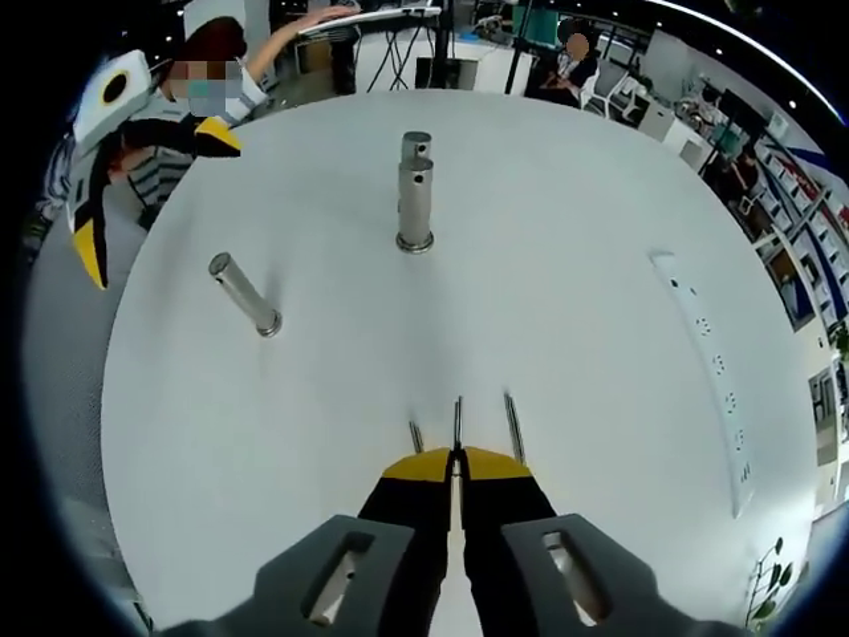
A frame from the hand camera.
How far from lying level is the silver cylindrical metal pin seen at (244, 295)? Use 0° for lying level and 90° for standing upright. 89 deg
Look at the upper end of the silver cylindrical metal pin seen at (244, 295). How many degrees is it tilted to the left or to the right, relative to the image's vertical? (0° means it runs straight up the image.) 40 deg left
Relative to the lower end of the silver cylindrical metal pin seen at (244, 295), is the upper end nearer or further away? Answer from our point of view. Nearer
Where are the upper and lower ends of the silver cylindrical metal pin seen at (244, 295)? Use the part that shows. (215, 257) and (277, 331)
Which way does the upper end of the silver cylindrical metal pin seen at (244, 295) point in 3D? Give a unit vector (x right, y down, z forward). (0.04, -0.46, -0.89)
